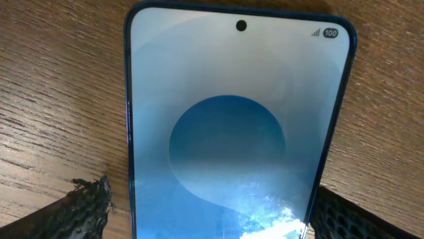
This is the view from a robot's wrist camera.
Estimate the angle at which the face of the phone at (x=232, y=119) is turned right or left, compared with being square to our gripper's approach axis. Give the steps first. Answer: Normal (right, down, forward): [-0.01, 0.30, -0.95]
Fingers: [0.01, -0.44, 0.90]
Result: 0°
